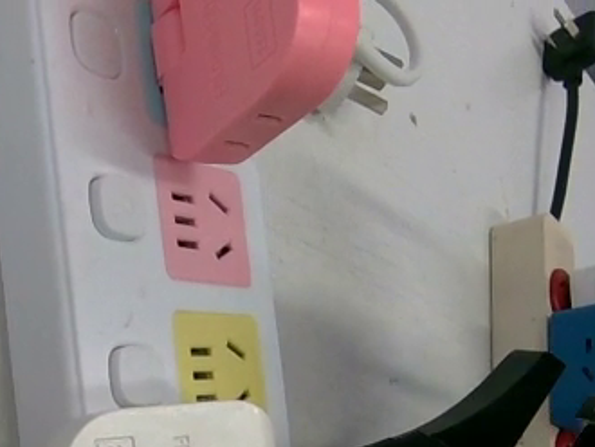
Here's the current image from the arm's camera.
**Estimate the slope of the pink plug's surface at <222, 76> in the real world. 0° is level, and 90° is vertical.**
82°

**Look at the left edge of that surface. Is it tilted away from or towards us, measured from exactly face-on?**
away

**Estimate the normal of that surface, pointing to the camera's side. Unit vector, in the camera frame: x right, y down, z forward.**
[-0.64, 0.14, -0.76]

